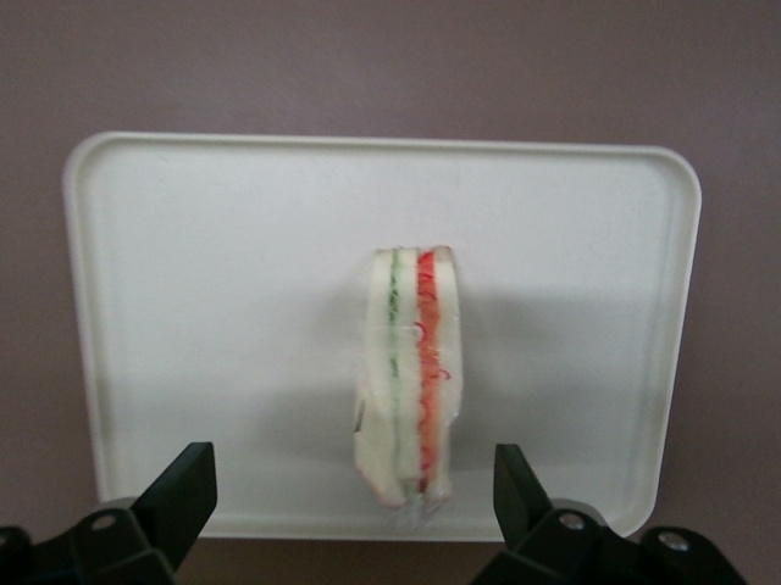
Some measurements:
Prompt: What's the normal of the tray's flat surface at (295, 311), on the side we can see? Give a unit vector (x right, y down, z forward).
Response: [0.01, 0.19, -0.98]

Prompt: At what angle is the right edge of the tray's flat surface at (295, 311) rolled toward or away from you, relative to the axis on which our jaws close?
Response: 0°.

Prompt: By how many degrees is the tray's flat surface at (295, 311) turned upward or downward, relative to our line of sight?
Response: 13° down.

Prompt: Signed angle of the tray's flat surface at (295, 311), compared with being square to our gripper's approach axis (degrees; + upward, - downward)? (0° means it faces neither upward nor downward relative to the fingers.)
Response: -2

